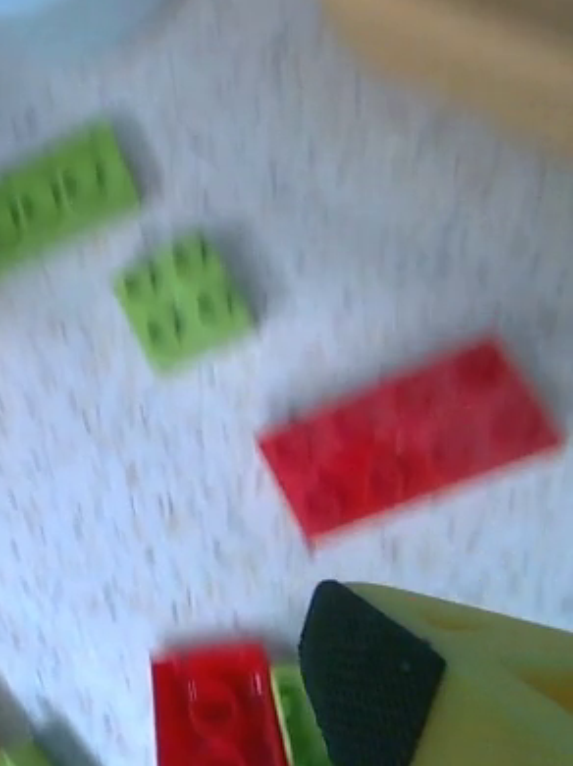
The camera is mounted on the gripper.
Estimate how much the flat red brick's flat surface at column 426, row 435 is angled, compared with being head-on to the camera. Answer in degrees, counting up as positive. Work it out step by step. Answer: Normal (right, down, forward): [-0.07, -0.13, -0.99]
Result: 5
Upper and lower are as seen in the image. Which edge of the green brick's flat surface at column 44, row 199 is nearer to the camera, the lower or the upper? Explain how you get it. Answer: Normal (right, down, forward): [-0.04, -0.08, -1.00]
Result: lower
